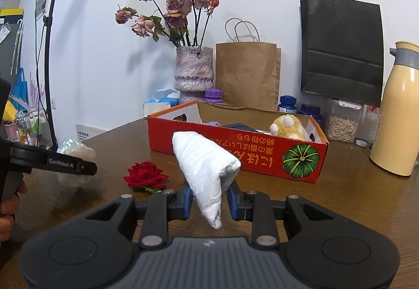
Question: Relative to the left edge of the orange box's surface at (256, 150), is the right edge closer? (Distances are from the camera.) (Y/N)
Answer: Y

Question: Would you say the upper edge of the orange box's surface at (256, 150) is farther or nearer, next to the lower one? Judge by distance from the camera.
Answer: nearer

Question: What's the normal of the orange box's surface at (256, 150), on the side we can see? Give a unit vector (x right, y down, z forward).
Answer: [-0.37, 0.38, -0.85]

